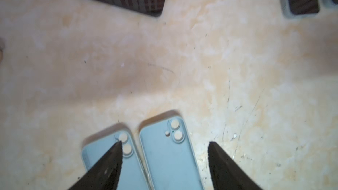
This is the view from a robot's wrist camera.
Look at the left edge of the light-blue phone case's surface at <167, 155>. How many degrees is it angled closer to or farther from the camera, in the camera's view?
closer by 8 deg
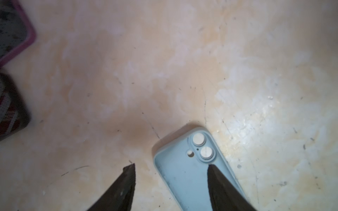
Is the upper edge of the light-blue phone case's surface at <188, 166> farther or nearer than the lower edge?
nearer
